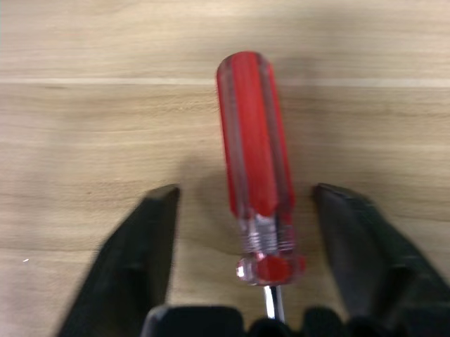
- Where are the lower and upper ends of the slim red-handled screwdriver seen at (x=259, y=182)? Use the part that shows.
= (x=277, y=320) and (x=241, y=51)
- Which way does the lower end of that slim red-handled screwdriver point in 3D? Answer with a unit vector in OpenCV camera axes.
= [0.11, 0.97, -0.20]
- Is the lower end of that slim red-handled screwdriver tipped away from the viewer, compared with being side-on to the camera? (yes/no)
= No
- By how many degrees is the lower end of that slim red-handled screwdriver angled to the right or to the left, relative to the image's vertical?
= To the right by 8°
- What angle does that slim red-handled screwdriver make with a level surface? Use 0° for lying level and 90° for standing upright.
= 5°
